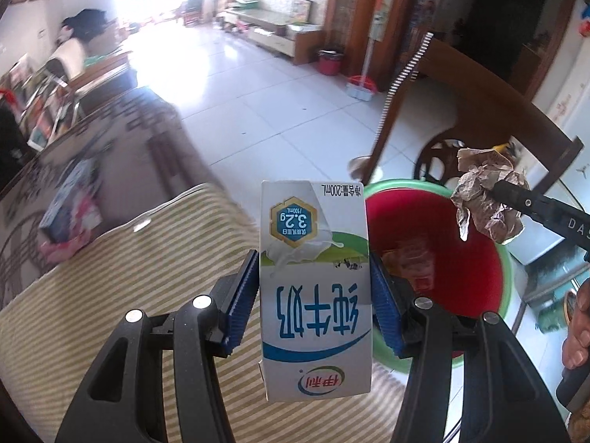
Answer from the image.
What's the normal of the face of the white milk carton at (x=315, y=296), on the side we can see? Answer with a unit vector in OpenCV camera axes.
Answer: x=0.05, y=-0.23, z=-0.97
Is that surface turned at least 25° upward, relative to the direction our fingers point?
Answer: yes
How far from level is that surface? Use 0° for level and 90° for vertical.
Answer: 17°
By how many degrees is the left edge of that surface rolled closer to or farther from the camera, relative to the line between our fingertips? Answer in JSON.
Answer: {"direction": "closer", "degrees": 6}
